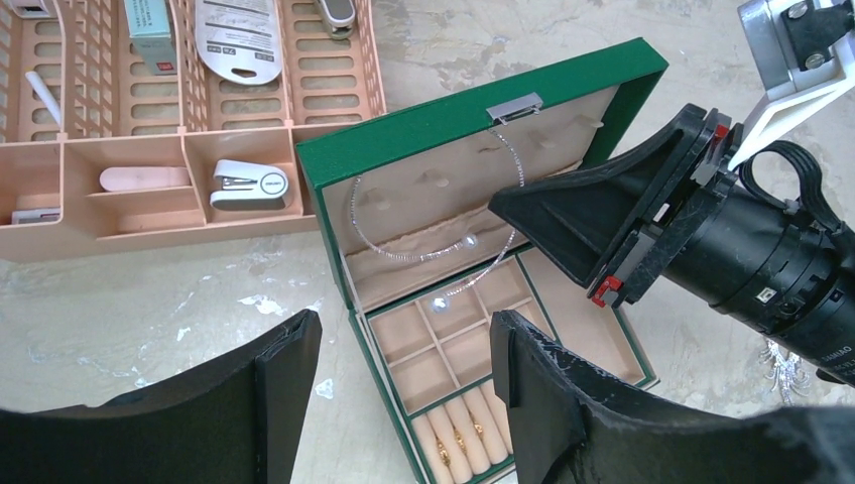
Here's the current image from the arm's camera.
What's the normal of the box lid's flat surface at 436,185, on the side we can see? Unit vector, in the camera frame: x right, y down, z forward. x=0.46, y=0.77, z=-0.44
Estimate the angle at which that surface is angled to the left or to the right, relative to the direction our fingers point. 29° right
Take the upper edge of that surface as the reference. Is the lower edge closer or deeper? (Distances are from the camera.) Deeper
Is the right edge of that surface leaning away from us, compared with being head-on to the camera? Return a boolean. True
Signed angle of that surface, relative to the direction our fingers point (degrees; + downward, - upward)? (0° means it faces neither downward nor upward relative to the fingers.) 13
